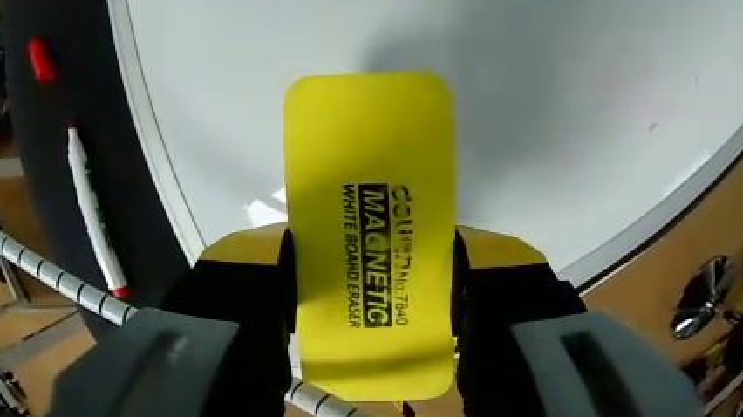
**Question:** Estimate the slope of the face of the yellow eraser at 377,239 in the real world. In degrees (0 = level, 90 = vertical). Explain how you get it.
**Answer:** Normal (right, down, forward): (-0.01, 0.16, -0.99)
Up: (-0.08, 0.26, -0.96)
Result: 7°

